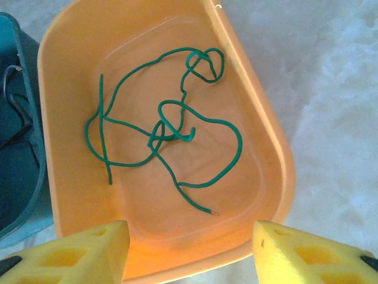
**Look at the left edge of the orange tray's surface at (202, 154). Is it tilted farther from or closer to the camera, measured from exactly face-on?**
Farther from the camera.

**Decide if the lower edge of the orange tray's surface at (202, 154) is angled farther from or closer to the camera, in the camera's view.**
Closer to the camera.

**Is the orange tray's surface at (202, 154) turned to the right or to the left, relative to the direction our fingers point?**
To the left.

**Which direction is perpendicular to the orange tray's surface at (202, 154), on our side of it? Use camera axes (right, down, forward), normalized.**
(-0.33, -0.23, -0.92)

